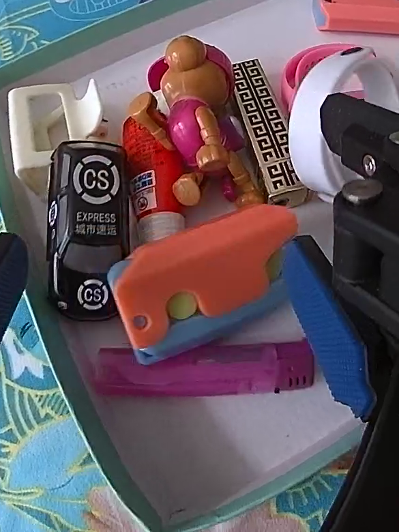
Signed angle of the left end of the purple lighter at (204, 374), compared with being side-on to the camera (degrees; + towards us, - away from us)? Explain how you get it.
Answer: Ends: left (93, 379); right (313, 358)
Axis, right to left (right, down, forward): (-0.99, 0.10, 0.00)
Result: -1
